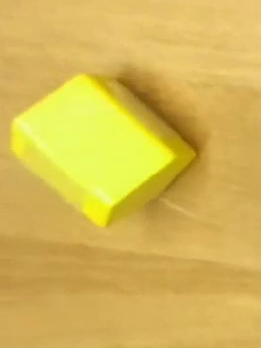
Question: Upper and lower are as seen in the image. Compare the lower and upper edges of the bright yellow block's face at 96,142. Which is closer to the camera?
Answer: The lower edge

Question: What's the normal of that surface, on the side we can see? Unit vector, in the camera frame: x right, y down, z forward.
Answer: x=-0.15, y=-0.14, z=-0.98

